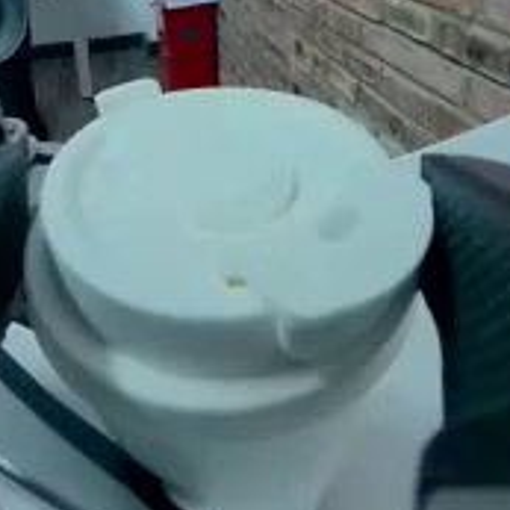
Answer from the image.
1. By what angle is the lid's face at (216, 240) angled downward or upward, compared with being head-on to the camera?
upward by 22 degrees
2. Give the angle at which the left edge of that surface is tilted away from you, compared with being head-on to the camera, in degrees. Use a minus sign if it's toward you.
0
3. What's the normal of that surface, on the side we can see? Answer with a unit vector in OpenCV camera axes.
(0.06, -0.34, -0.94)
